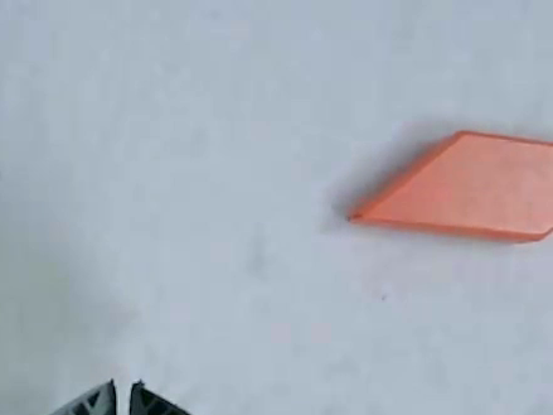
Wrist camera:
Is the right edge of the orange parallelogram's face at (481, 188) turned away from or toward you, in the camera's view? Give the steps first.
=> Normal (right, down, forward): (0.23, -0.08, -0.97)
Result: Away
